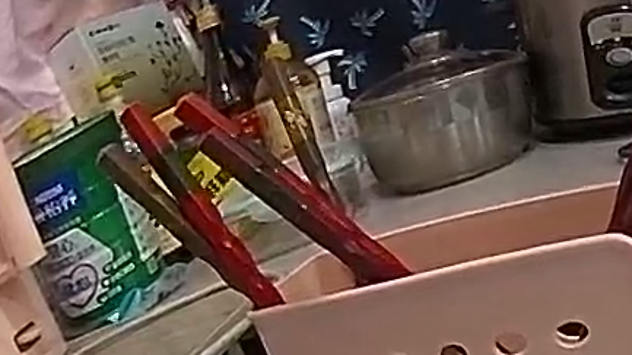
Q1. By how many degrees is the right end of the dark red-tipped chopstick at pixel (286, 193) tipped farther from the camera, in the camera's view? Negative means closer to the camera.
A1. 4

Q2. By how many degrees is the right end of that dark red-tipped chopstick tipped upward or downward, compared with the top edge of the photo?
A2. 38° down

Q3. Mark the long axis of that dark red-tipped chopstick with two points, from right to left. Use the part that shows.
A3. (400, 283) and (175, 104)

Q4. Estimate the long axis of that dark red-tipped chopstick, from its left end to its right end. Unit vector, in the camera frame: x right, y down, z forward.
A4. [0.77, 0.63, 0.09]

